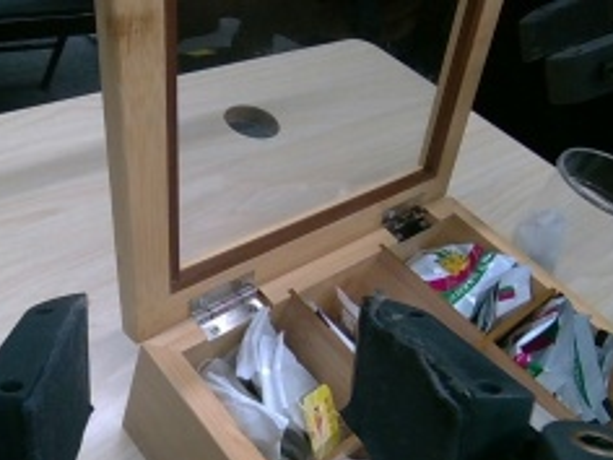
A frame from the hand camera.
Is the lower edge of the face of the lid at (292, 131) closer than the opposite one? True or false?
False

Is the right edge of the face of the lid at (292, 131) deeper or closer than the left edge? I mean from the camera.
Deeper

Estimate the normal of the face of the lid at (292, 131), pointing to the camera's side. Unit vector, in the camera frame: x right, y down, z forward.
(0.75, 0.33, -0.57)

